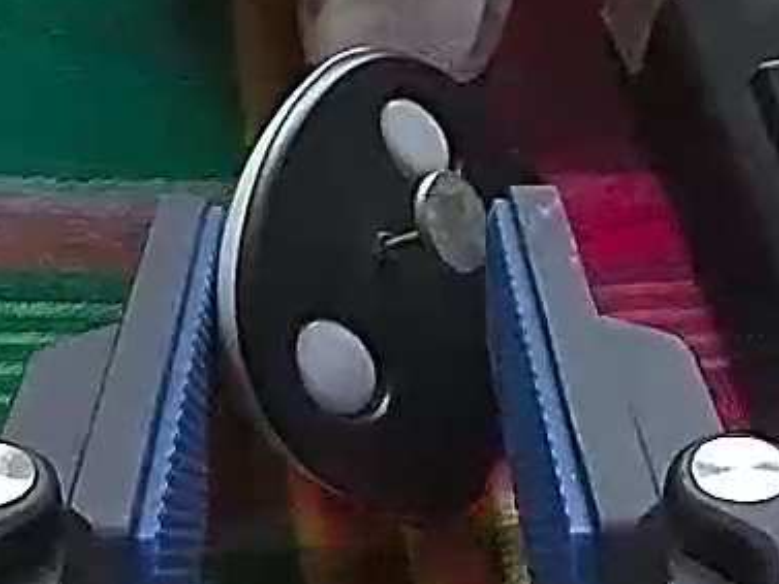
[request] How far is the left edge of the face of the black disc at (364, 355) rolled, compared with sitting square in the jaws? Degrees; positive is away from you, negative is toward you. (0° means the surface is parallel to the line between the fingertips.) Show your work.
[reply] Normal (right, down, forward): (0.57, 0.02, -0.82)
Line between the fingertips: (1.00, 0.00, 0.04)
Result: -32
